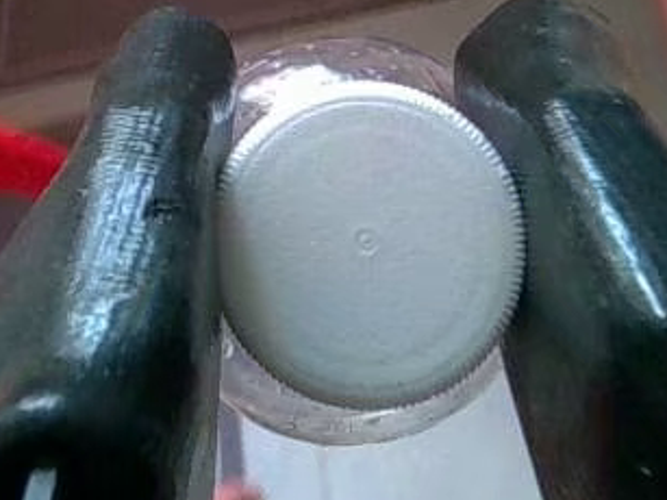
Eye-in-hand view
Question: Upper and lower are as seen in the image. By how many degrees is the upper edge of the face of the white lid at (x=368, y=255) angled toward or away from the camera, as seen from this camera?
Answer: 7° toward the camera.

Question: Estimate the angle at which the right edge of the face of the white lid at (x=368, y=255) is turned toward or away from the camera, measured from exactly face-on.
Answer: 0°.

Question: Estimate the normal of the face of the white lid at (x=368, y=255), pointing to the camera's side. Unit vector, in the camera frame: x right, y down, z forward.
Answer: x=-0.04, y=0.11, z=-0.99

